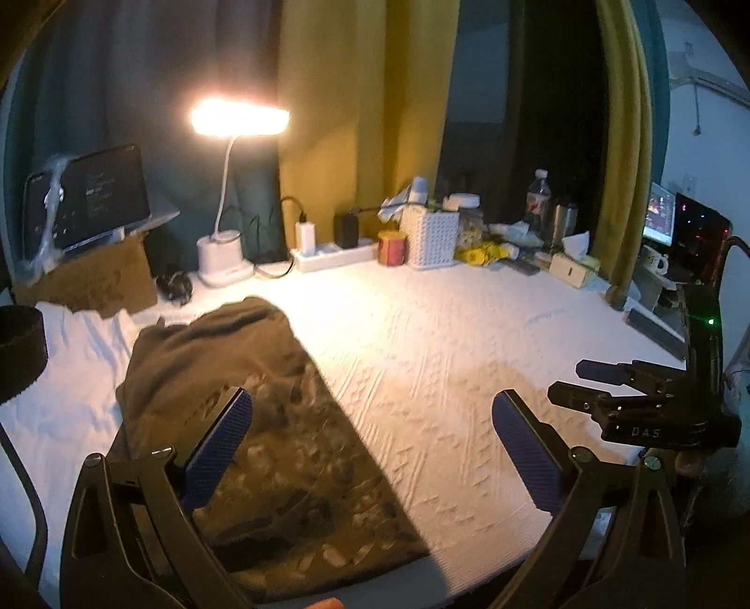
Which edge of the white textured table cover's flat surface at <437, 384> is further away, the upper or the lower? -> Upper.
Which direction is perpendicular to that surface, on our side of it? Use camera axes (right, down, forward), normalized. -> [0.03, -0.86, -0.51]
